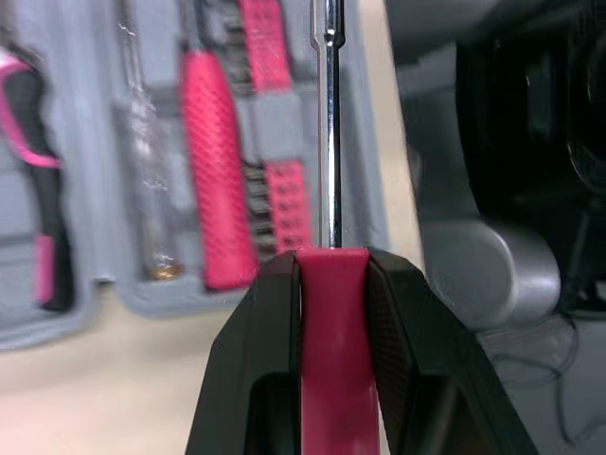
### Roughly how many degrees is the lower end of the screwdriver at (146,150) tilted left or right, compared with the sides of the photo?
Right by 9°

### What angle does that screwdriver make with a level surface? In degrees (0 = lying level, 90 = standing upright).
2°

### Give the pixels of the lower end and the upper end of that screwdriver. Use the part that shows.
(166,279) and (123,0)

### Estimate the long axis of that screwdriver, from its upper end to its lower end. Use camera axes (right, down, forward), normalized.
x=0.14, y=0.99, z=0.05

